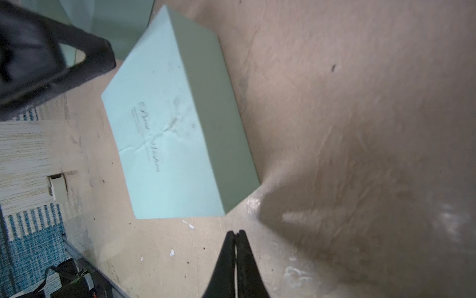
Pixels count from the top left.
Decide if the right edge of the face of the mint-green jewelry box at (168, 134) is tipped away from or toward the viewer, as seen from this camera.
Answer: toward the viewer
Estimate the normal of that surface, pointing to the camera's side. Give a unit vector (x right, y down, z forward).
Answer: x=-0.53, y=0.18, z=-0.83
